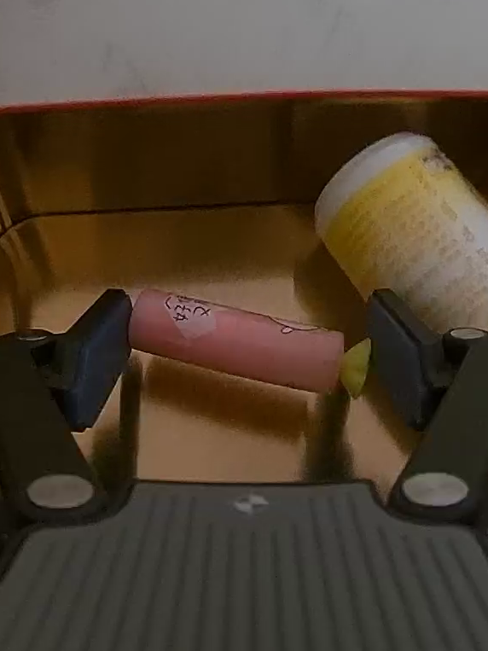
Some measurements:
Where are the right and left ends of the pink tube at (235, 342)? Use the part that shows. (340, 366) and (131, 315)
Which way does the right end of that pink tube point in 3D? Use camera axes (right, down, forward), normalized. (0.97, 0.24, -0.01)
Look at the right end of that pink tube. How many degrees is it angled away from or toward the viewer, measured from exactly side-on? toward the viewer by 1 degree
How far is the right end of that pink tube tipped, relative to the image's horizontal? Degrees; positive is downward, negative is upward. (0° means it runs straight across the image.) 14
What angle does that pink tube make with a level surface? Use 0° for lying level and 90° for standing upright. 1 degree
